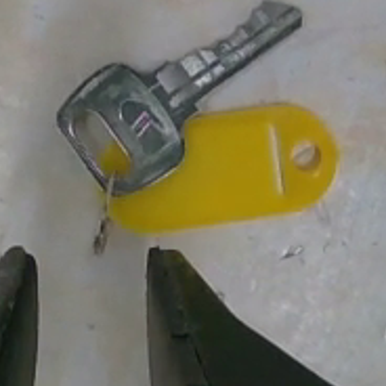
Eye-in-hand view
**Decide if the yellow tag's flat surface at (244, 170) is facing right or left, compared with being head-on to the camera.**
Right

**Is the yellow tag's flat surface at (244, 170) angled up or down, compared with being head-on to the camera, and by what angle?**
Down by 9°

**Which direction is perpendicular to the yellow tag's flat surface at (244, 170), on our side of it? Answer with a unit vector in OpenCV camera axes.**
(0.12, 0.17, -0.98)

